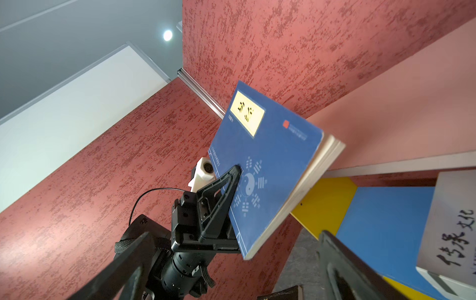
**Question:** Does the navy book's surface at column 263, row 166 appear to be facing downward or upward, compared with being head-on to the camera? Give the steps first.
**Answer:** Normal (right, down, forward): x=-0.84, y=-0.23, z=-0.48
Result: Up

